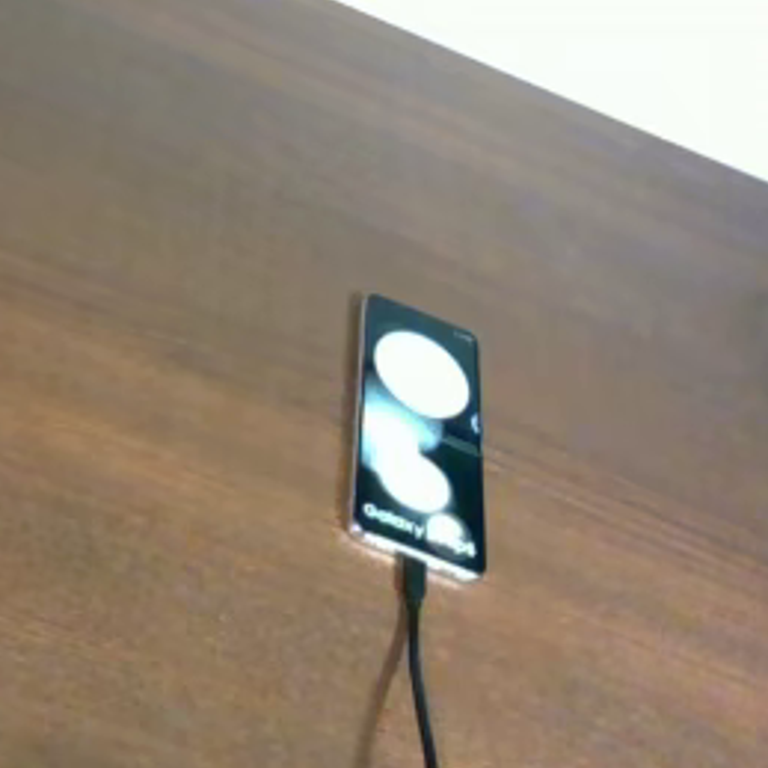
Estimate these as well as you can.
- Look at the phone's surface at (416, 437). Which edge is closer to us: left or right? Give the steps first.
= Normal (right, down, forward): (0.53, -0.58, -0.63)
Result: the left edge
